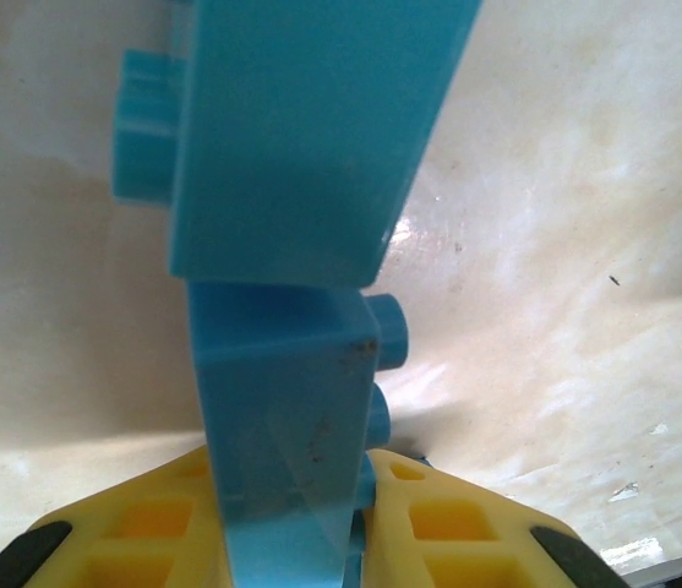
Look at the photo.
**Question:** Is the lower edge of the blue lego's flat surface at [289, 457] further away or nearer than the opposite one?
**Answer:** Further away.

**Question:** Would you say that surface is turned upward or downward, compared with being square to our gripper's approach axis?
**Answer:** Down.

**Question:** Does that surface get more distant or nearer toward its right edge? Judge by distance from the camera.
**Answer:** More distant.

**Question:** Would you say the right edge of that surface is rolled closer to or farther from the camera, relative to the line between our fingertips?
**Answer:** Farther.

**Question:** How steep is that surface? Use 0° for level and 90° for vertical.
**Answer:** 5 degrees.

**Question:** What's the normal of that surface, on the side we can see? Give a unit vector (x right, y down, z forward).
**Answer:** x=0.24, y=0.58, z=-0.78

